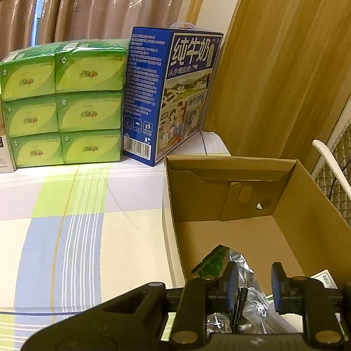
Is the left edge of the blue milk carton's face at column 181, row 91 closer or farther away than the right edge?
closer

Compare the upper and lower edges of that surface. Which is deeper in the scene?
lower

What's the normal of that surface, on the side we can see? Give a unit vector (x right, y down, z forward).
(0.86, 0.36, -0.36)

